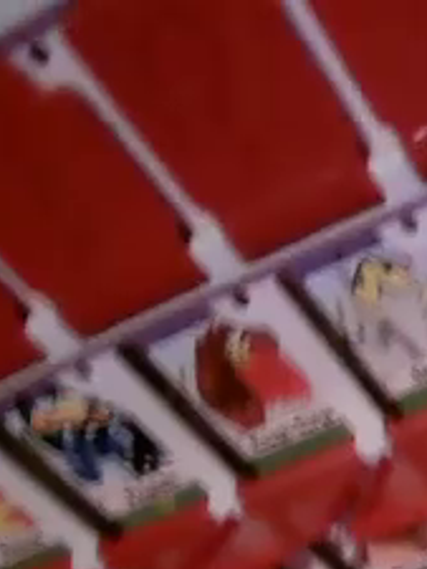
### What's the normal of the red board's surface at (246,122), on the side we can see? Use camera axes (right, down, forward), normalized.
x=-0.31, y=0.42, z=-0.85

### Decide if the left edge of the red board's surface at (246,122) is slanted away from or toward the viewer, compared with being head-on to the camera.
away

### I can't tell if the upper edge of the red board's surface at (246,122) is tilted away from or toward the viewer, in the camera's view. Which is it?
toward

